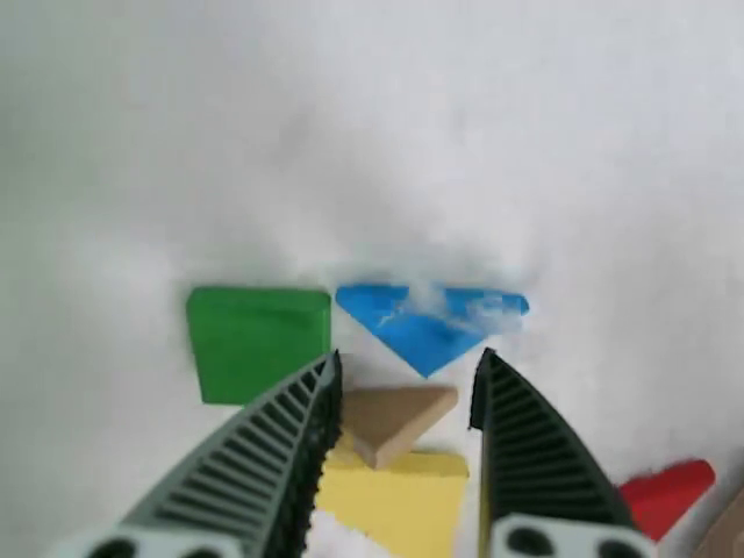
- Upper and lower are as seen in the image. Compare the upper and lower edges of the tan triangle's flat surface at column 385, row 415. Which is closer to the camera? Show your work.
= Normal (right, down, forward): [-0.12, -0.91, -0.40]
Result: Lower.
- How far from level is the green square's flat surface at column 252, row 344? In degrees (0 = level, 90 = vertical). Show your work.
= Normal (right, down, forward): [-0.02, 0.52, -0.85]
Up: [-0.01, 0.57, -0.82]
Result: 3°.
